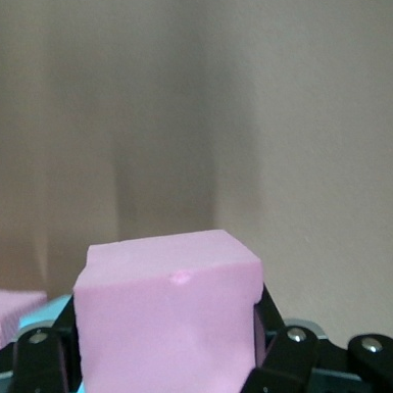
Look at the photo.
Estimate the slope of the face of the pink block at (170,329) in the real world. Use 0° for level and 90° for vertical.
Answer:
18°.
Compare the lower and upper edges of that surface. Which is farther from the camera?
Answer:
Lower.
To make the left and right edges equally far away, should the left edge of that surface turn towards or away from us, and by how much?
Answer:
Turn it 7° away from us.
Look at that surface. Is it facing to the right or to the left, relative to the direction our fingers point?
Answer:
Right.
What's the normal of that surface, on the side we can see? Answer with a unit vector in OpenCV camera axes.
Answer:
[0.17, 0.11, -0.98]
